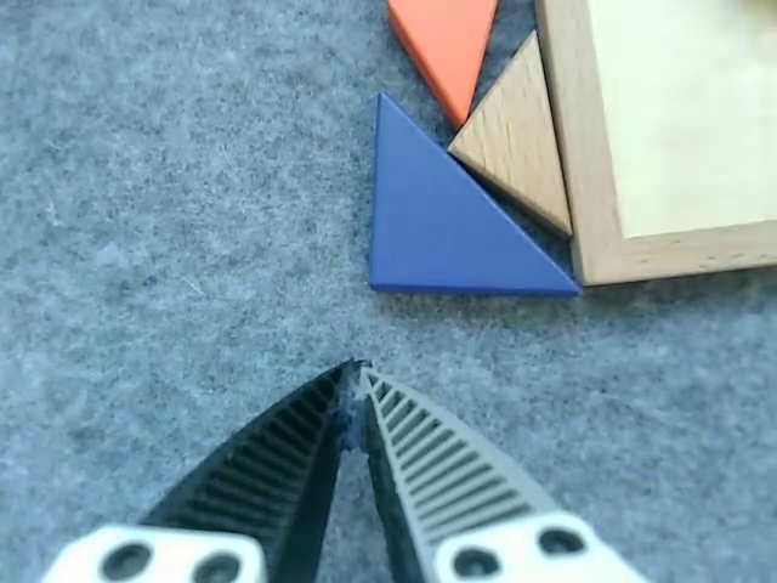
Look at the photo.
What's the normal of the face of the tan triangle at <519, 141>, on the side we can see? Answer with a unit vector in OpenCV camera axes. [-0.03, -0.05, -1.00]
